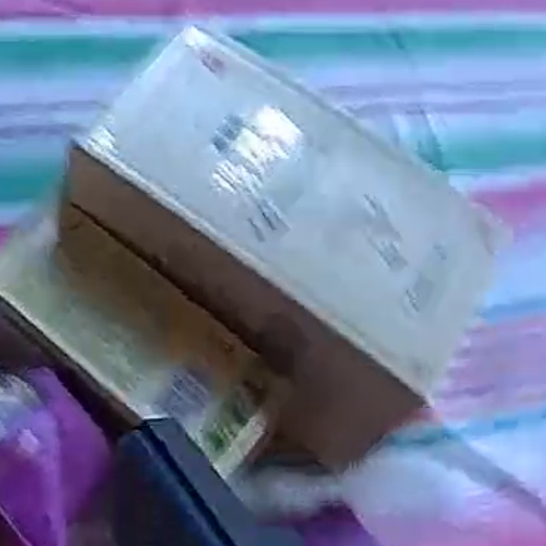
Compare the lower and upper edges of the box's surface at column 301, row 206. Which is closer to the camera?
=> the lower edge
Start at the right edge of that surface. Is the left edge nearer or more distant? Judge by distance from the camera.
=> nearer
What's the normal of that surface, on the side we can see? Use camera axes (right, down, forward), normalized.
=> x=0.29, y=-0.47, z=-0.84
